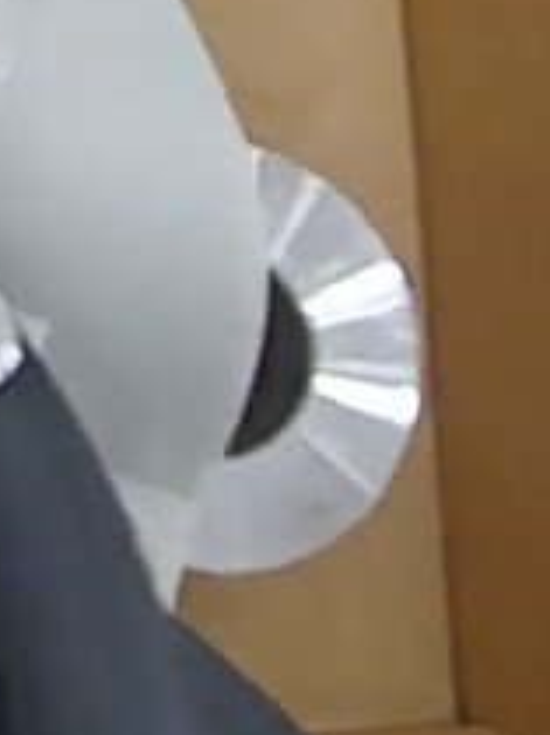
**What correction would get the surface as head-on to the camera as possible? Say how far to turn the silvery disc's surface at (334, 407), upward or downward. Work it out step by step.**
Normal (right, down, forward): x=0.47, y=0.06, z=-0.88
Result: Turn it 5 degrees upward.

